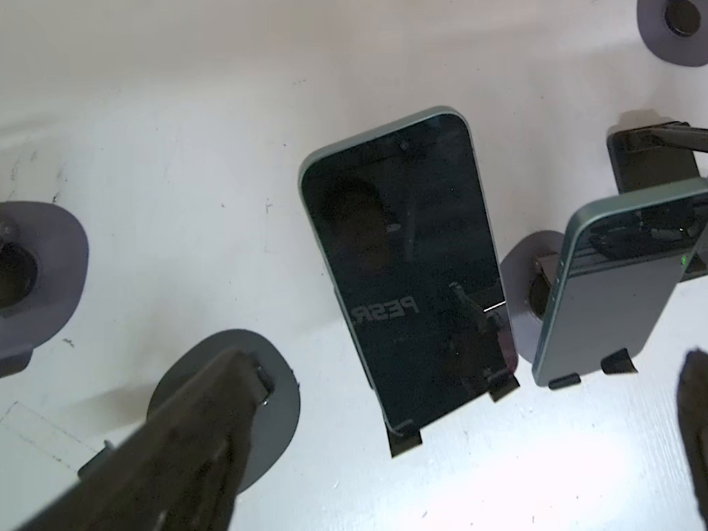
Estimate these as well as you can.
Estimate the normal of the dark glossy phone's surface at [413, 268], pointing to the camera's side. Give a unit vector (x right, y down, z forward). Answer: [0.16, 0.56, -0.82]
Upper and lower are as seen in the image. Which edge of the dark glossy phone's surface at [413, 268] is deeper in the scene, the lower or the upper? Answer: the lower edge
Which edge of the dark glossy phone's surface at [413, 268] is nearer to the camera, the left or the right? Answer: the left edge
